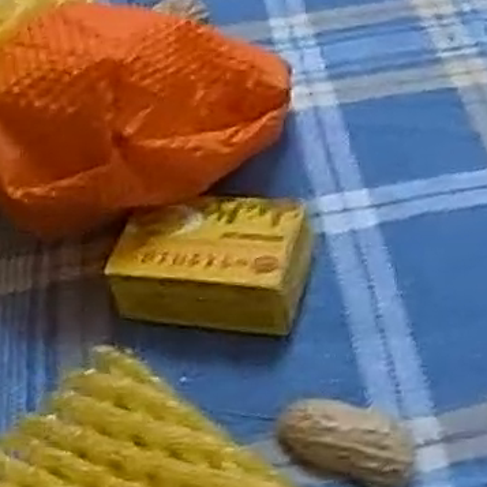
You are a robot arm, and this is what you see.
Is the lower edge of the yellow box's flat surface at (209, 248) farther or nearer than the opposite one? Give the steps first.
Normal (right, down, forward): [-0.18, -0.68, -0.71]
Result: Nearer.

